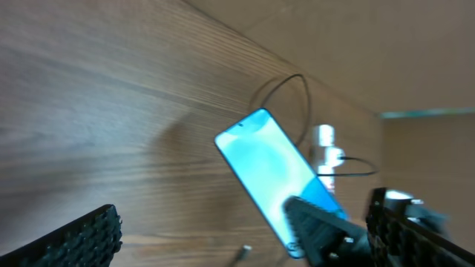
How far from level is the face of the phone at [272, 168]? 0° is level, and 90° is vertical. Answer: 41°
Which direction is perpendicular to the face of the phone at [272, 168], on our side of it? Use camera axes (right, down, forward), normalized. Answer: (0.00, -0.25, -0.97)
